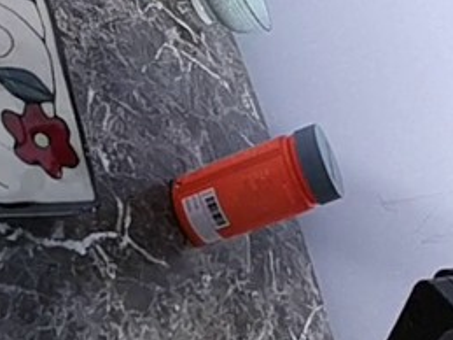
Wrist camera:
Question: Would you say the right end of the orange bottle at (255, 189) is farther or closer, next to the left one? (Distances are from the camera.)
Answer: Closer.

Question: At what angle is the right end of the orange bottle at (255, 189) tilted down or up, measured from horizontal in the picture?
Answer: 19° up.

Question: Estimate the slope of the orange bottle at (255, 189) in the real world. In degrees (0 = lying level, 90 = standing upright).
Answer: 88°.

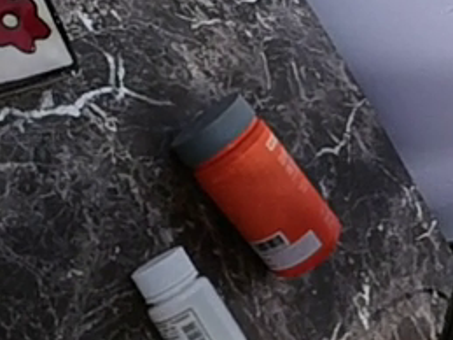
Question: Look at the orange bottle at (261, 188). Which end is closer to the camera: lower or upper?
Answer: Upper.

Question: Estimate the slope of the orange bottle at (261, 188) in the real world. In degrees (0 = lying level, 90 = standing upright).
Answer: 1°.

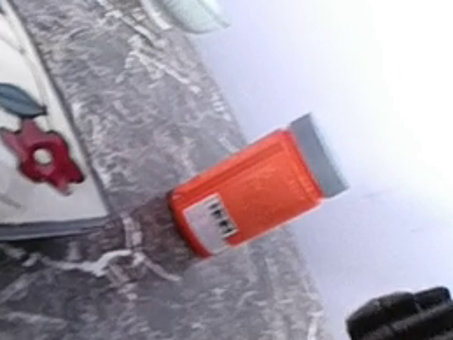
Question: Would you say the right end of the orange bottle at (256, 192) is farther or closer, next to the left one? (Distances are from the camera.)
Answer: Closer.

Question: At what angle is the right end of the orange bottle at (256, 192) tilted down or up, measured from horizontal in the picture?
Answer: 27° up.

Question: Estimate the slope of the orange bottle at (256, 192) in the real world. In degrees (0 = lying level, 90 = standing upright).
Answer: 89°.

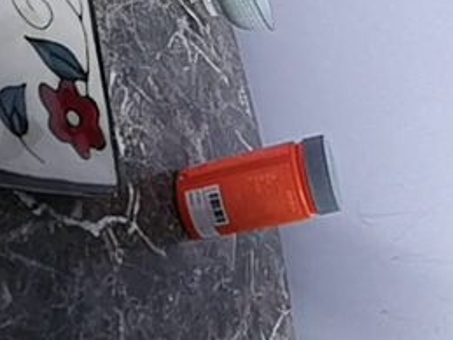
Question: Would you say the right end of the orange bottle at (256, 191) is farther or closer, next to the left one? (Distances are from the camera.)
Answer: Closer.

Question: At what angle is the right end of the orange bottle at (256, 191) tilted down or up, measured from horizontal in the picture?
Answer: 12° up.

